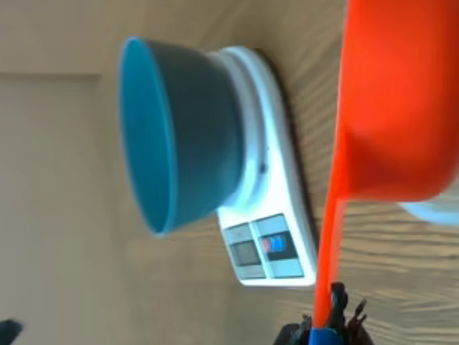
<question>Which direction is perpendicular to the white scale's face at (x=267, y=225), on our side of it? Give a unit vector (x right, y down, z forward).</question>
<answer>x=-0.89, y=0.21, z=-0.40</answer>
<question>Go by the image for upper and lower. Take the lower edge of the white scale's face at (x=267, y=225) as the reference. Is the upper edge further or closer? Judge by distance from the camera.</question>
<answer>Closer.</answer>
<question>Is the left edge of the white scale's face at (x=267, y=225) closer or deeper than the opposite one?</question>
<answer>Deeper.</answer>
